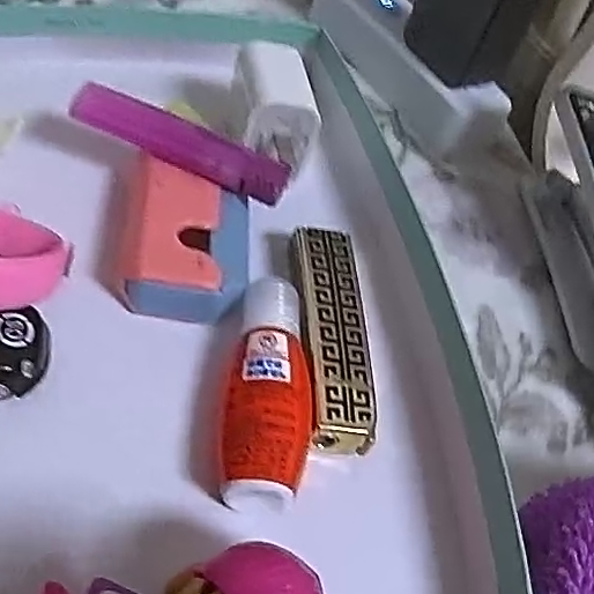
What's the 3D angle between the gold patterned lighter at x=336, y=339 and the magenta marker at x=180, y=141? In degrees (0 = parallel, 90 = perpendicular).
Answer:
65 degrees
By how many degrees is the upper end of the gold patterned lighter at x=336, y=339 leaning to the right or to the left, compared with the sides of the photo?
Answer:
8 degrees left
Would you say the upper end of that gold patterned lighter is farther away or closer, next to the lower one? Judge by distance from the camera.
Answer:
farther away
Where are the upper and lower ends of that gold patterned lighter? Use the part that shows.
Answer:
x=316, y=224 and x=350, y=456
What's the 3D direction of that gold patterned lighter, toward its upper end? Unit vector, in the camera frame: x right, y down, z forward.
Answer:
[-0.10, -0.79, 0.61]
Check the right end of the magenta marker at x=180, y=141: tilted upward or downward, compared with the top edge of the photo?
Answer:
down
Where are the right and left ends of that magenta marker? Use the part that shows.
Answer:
x=286, y=193 and x=73, y=95
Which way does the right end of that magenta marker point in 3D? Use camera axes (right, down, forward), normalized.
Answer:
[0.88, 0.47, 0.05]
